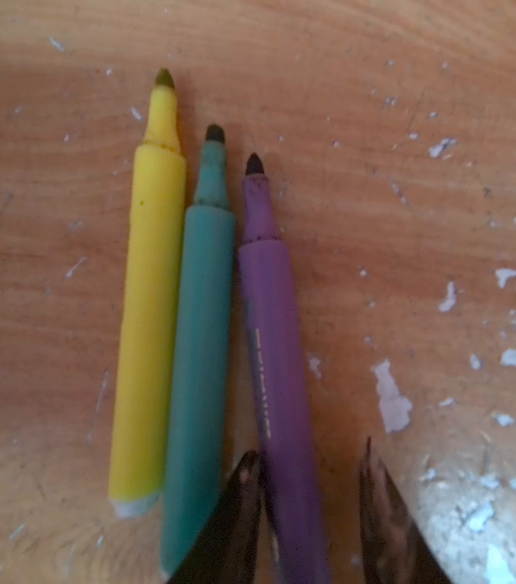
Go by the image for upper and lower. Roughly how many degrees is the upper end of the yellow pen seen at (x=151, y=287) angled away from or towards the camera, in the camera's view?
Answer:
4° away from the camera.
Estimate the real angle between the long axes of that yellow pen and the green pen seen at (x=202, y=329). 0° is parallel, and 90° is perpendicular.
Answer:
1°.
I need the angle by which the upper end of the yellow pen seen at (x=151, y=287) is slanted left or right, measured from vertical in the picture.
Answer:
4° right.
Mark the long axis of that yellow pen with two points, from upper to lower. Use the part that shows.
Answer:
(x=165, y=69) and (x=138, y=515)
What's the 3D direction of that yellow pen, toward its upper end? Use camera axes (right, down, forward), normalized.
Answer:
(0.04, -1.00, 0.05)
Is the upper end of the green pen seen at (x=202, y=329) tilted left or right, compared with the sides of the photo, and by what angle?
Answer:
3° right.
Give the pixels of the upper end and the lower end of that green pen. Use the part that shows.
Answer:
(x=215, y=124) and (x=188, y=575)
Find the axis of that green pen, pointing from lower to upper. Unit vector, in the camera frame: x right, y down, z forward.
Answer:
(0.05, -1.00, 0.03)
